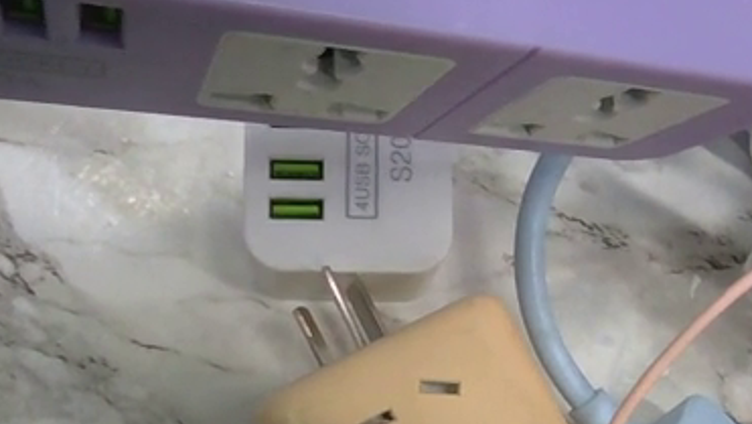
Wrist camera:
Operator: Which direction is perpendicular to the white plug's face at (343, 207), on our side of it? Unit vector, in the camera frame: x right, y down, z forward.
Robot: [0.05, -0.27, -0.96]
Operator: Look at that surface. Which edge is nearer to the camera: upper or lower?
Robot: Lower
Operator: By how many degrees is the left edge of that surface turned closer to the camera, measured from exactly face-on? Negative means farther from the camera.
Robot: 1
